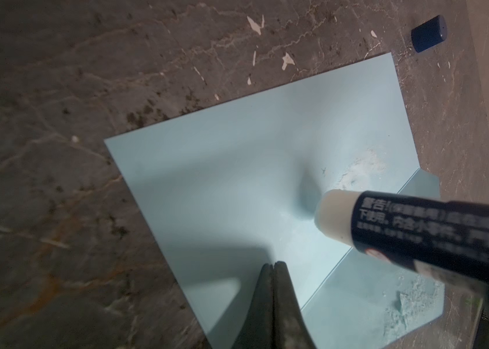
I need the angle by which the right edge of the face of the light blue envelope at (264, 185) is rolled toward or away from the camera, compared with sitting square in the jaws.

away by 32°

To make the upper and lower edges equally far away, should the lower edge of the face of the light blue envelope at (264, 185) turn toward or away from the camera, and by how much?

0°

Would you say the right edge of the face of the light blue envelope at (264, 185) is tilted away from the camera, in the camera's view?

yes

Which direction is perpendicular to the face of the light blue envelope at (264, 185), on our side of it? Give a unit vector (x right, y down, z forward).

x=0.40, y=-0.04, z=-0.91

